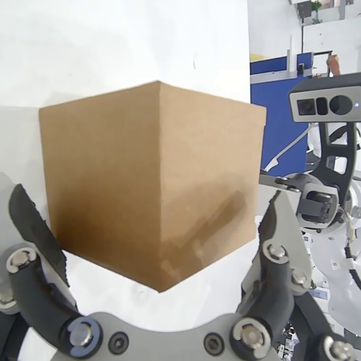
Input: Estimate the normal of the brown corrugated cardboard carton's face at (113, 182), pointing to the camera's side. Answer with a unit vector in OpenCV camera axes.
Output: [-0.46, 0.13, -0.88]
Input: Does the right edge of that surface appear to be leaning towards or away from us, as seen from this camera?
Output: Towards
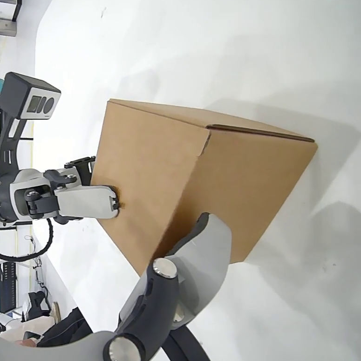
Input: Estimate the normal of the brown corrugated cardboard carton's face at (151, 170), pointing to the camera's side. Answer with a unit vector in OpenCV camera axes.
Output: [-0.64, 0.02, -0.77]
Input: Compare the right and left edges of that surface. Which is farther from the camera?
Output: Left
